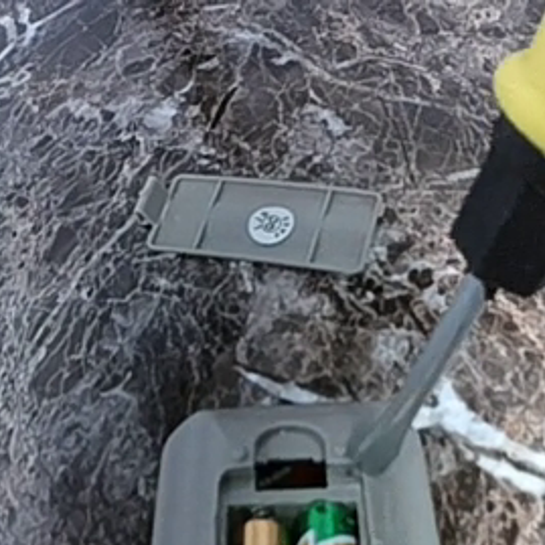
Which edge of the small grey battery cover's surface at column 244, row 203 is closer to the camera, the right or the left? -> the right edge
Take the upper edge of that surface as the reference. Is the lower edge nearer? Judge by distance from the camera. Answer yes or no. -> yes
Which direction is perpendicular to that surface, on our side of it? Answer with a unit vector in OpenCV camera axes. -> (-0.22, -0.50, -0.84)
